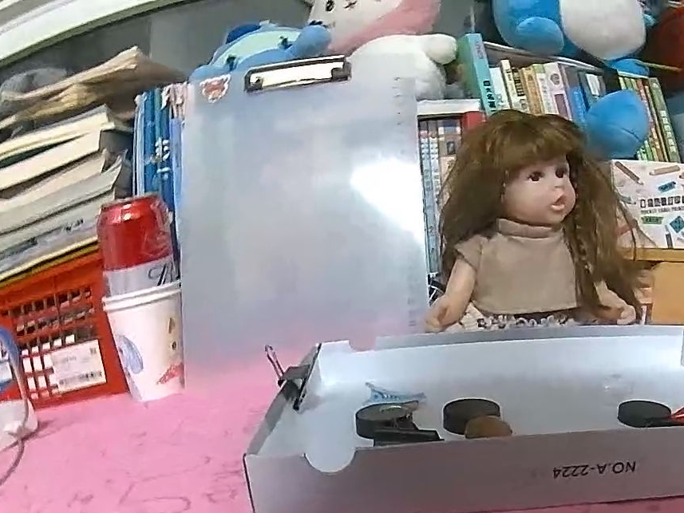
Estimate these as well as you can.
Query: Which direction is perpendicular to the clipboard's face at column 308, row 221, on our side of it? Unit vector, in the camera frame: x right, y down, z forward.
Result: [-0.12, -0.24, -0.96]
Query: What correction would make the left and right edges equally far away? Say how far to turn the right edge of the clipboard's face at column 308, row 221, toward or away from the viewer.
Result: Turn it 11 degrees away from the viewer
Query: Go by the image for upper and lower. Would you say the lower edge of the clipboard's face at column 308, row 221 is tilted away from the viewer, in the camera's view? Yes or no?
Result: No
